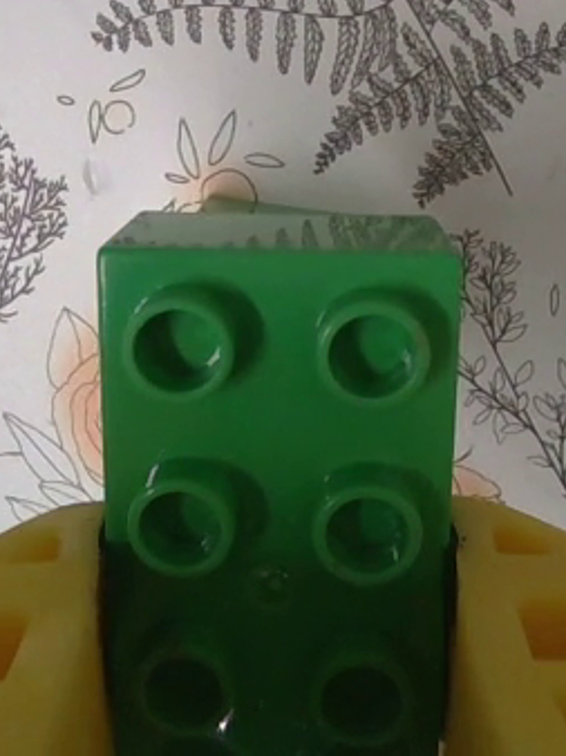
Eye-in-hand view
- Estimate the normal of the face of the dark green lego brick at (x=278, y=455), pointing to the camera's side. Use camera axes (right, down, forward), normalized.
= x=-0.01, y=0.28, z=-0.96
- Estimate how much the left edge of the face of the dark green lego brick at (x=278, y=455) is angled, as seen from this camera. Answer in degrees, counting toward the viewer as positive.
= -1
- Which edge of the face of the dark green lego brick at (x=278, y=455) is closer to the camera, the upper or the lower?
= the upper edge
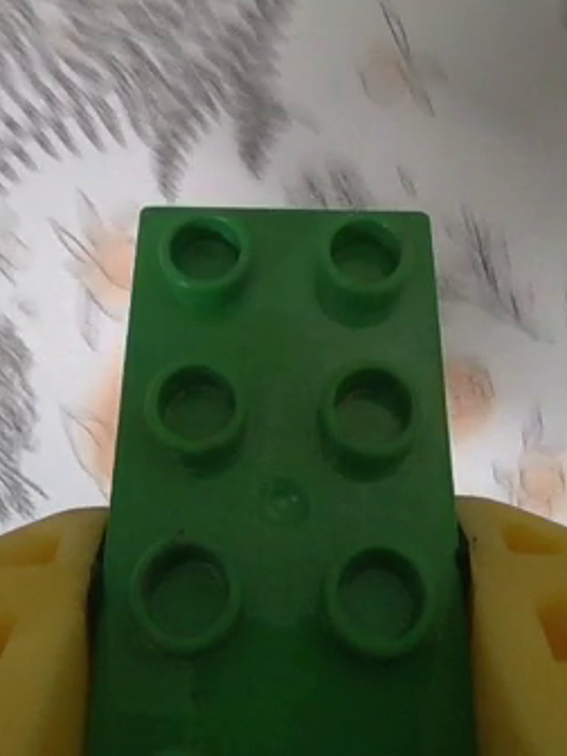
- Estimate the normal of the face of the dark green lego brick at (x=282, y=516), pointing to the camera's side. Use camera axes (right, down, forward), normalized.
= x=0.00, y=-0.28, z=-0.96
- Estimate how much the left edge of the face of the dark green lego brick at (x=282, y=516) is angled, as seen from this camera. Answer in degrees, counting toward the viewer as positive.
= 0
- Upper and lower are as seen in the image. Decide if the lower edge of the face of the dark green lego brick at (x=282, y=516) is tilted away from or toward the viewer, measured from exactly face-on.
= toward the viewer
